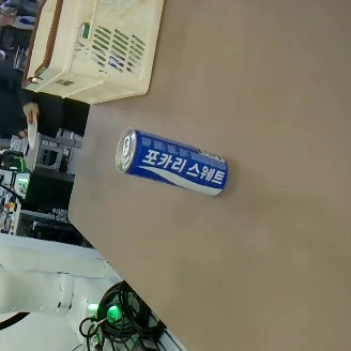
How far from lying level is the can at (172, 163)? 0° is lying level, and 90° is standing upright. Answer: 87°
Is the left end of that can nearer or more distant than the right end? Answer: nearer
